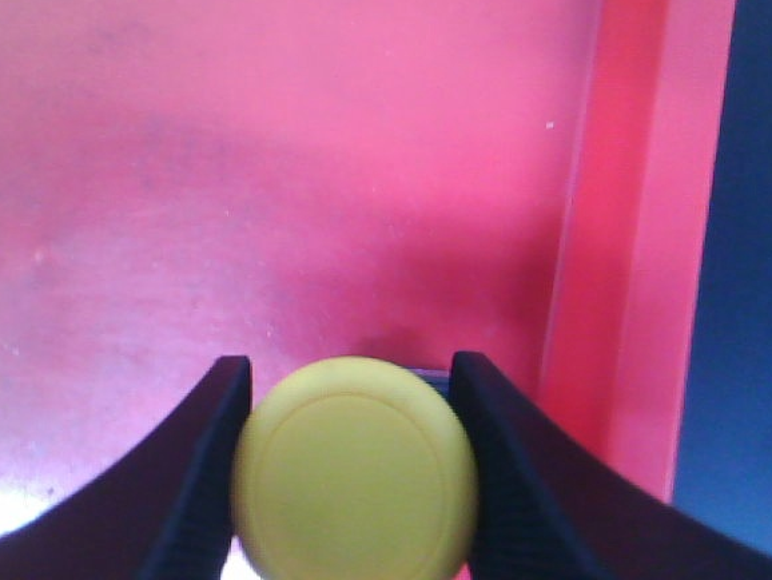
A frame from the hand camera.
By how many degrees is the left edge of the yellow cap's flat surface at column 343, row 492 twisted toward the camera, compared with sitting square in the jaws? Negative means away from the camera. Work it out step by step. Normal (right, down, forward): [-0.03, -0.26, -0.96]
Line between the fingertips: [1.00, 0.02, 0.07]
Result: -6
